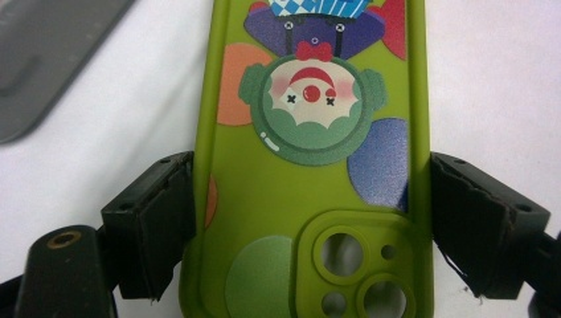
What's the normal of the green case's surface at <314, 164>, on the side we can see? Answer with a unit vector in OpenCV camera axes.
(-0.03, -0.20, -0.98)
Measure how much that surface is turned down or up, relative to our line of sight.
10 degrees up
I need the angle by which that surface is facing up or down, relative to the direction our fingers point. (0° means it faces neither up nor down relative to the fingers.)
29 degrees up
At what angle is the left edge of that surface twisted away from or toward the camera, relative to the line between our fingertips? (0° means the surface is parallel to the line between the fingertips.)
2 degrees away
